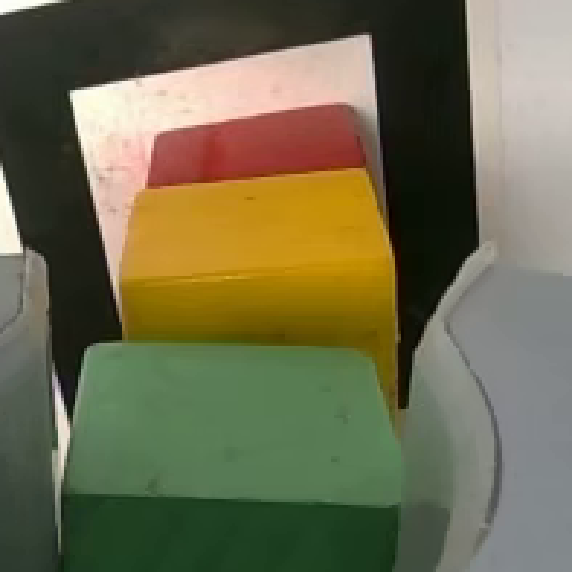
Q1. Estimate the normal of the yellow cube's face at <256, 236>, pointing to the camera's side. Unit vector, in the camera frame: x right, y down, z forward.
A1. x=-0.07, y=-0.88, z=-0.47

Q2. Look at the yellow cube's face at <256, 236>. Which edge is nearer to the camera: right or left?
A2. The right edge.

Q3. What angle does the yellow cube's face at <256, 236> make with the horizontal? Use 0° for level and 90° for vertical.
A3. 88 deg.

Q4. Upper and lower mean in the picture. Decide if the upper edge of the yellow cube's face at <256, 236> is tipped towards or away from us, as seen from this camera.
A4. Away from us.

